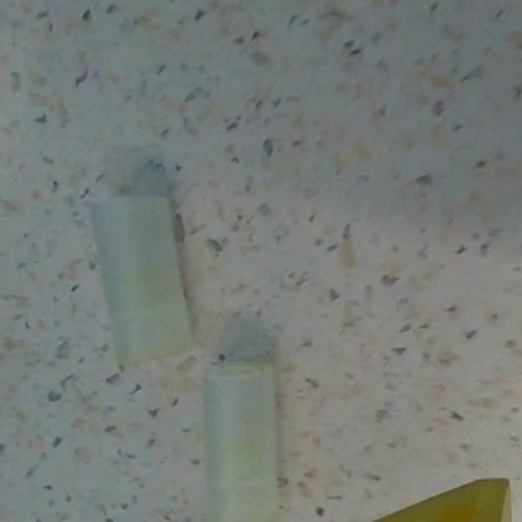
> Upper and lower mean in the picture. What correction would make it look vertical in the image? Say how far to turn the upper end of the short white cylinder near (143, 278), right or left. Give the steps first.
Ends: upper (125, 196); lower (160, 359)
Result: turn it right by 12°
